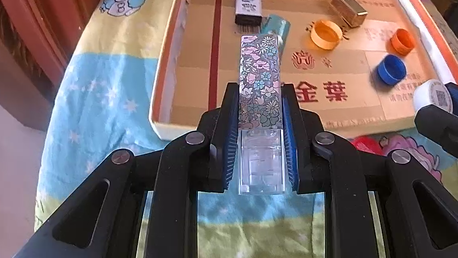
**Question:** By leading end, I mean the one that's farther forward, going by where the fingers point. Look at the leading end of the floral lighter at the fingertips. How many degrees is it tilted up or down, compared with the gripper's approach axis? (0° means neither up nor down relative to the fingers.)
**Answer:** 44 degrees up

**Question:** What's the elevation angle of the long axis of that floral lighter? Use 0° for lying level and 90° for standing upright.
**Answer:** 13 degrees

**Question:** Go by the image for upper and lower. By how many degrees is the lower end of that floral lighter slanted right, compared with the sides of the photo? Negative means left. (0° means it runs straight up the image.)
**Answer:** 2

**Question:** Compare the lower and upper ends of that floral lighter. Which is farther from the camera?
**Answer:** upper

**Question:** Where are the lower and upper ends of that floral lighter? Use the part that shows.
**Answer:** (264, 194) and (257, 33)

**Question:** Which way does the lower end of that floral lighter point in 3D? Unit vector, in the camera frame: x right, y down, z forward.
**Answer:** x=0.00, y=0.99, z=-0.12

